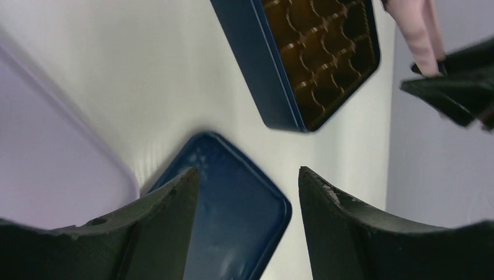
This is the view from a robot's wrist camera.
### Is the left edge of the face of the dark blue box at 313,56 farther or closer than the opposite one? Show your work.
Normal (right, down, forward): (0.58, 0.14, -0.80)
Result: closer

